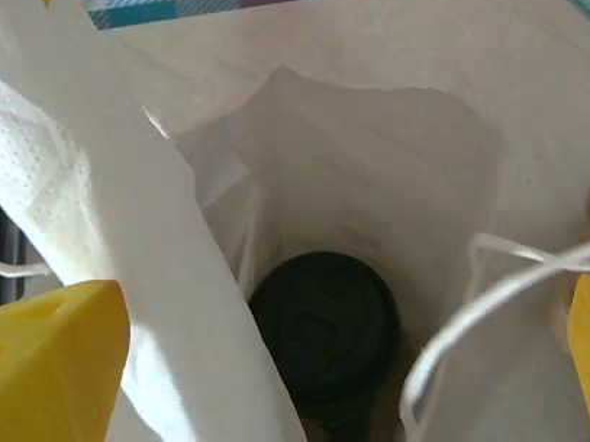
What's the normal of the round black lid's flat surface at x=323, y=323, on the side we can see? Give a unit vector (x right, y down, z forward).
x=-0.08, y=-0.51, z=-0.86
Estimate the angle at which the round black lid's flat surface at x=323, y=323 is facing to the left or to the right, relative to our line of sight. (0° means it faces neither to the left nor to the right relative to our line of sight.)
left by 3 degrees
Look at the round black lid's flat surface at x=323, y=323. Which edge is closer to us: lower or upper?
lower
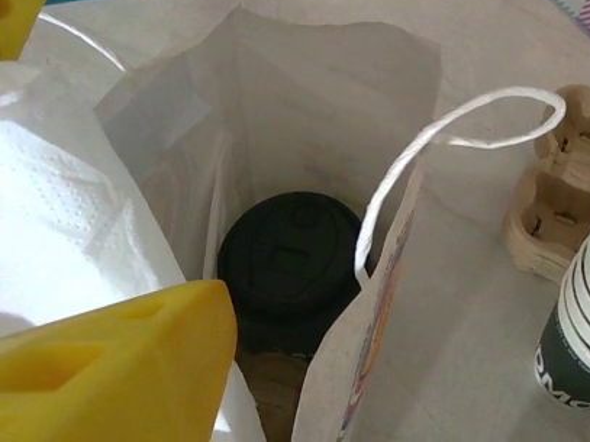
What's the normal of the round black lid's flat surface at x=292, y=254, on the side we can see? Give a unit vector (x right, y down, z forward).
x=-0.10, y=-0.50, z=-0.86
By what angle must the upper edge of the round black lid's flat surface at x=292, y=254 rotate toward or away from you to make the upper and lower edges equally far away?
turn it toward me by 27 degrees
